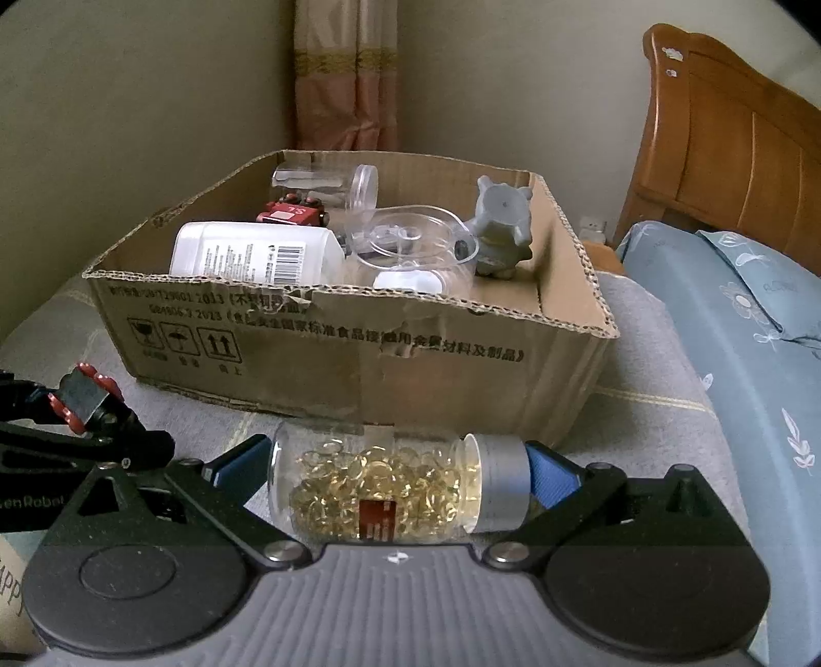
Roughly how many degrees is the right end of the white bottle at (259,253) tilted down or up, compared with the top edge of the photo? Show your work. Ends: right (347,262); left (171,248)
Result: 5° down.
